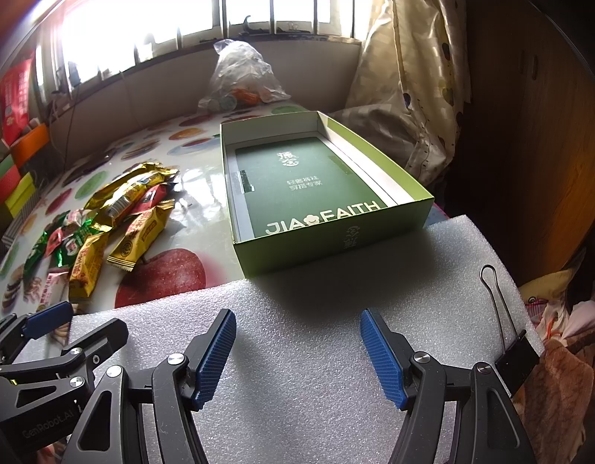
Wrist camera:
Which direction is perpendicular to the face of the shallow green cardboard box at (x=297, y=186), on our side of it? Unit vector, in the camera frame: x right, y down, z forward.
x=-0.03, y=-0.71, z=-0.70
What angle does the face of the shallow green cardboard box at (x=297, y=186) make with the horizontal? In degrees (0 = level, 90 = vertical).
1°
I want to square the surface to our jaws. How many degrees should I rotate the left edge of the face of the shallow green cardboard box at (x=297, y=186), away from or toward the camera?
turn it 2° toward the camera
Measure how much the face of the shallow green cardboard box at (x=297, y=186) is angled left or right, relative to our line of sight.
3° left
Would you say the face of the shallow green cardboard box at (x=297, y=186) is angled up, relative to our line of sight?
yes
